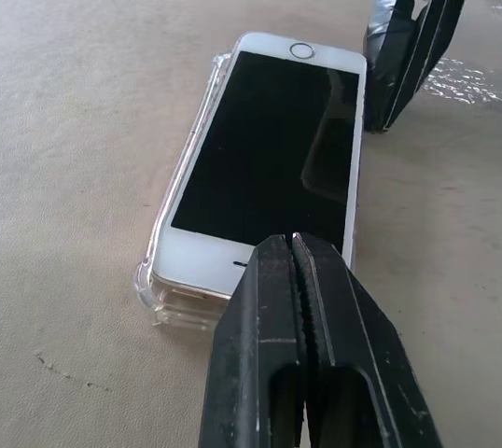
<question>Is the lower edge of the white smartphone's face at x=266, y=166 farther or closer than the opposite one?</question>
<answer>closer</answer>
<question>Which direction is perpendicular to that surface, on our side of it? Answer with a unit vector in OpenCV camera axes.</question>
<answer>(0.09, -0.51, -0.85)</answer>
